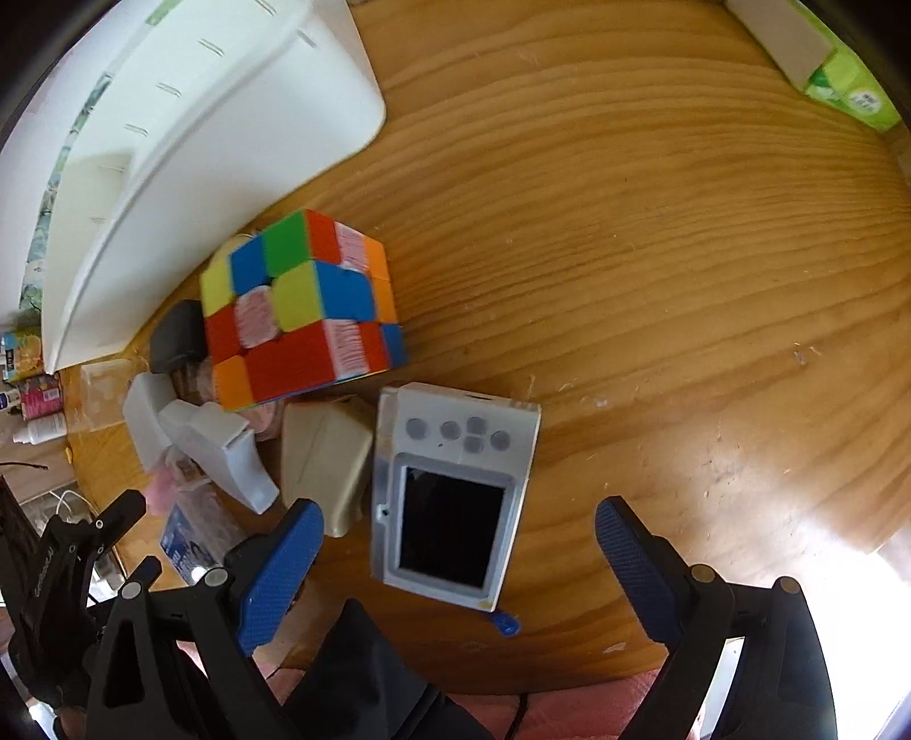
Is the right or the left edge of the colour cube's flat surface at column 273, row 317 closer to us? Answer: Right.
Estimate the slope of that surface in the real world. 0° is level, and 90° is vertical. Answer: 1°.
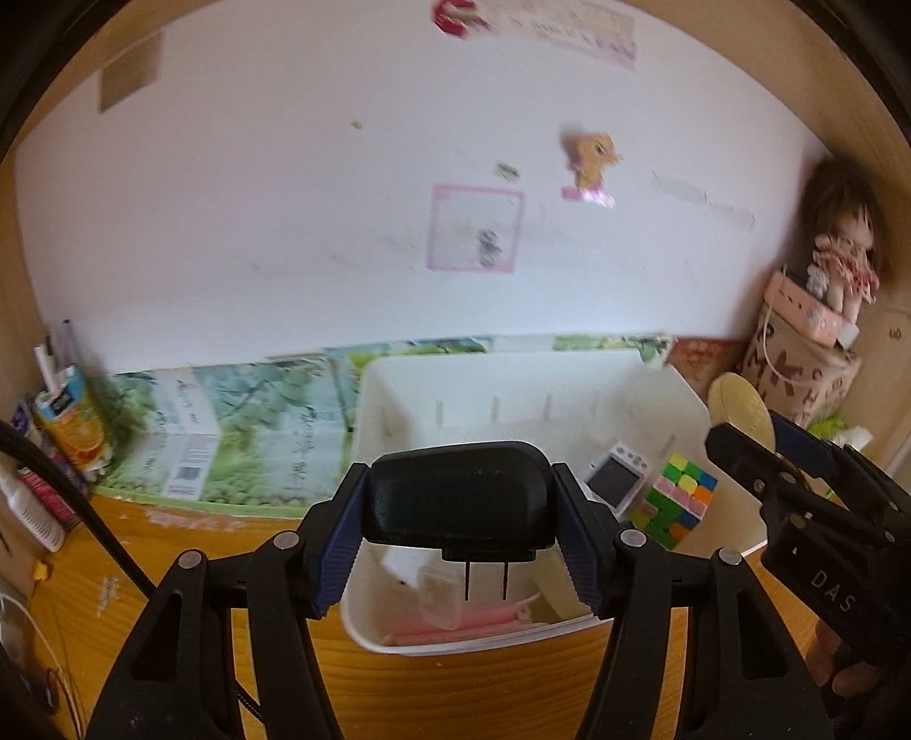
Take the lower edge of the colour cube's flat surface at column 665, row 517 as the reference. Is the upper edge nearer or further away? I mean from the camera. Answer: Nearer.
